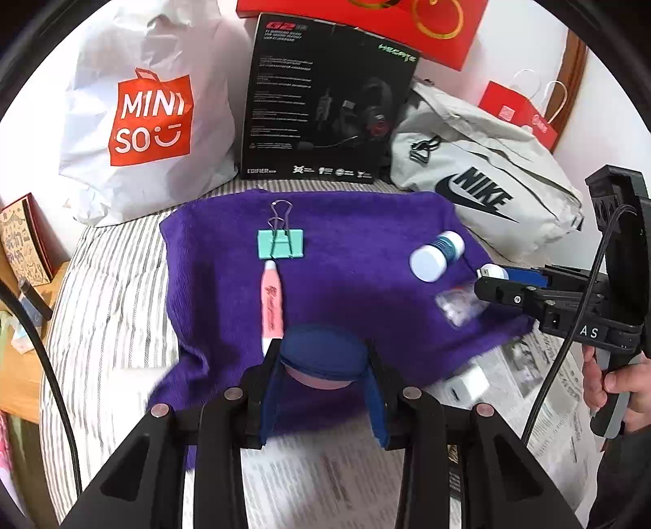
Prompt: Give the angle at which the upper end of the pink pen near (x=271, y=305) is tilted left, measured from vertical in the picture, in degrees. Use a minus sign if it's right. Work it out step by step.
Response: Ends: upper (x=270, y=260); lower (x=273, y=351)
Result: 2

